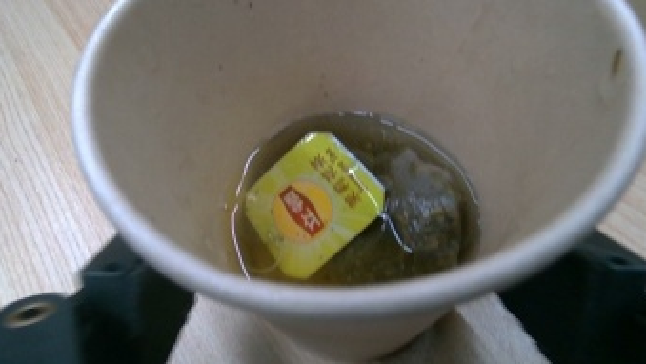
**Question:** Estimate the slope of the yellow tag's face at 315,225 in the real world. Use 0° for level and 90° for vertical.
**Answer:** 22 degrees

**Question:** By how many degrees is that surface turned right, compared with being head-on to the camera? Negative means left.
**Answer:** -12

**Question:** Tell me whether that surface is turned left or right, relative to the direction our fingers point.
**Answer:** left

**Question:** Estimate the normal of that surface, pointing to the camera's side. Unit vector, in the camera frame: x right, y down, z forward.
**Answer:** x=-0.19, y=-0.21, z=-0.96

